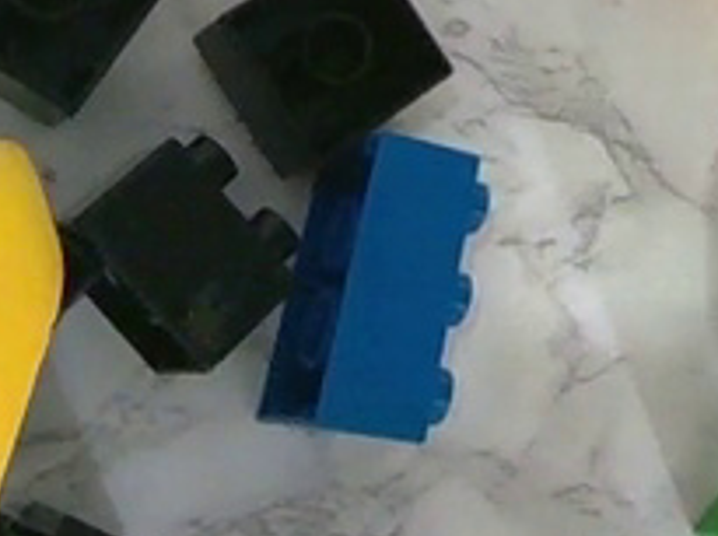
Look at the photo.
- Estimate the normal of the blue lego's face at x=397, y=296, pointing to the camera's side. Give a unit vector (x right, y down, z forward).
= (0.36, -0.04, -0.93)
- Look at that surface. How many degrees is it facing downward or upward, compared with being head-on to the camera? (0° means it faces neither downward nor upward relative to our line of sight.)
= 2 deg up
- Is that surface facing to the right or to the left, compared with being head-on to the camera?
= right
